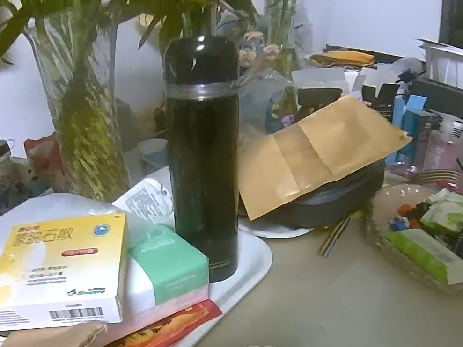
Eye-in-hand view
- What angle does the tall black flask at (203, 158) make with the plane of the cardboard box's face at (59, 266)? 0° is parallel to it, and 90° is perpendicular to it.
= 80°
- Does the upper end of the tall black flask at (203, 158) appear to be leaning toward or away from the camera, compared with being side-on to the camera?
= Toward
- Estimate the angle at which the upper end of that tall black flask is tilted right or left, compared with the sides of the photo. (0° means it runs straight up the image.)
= 3° left
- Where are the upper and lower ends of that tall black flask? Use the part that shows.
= (200, 35) and (212, 282)
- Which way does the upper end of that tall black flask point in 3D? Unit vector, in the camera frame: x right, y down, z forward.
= x=-0.02, y=-0.93, z=-0.36
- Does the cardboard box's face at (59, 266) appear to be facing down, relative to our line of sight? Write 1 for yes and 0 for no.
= 0
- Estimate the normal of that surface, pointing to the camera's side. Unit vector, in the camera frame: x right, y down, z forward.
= x=0.10, y=-0.88, z=-0.47
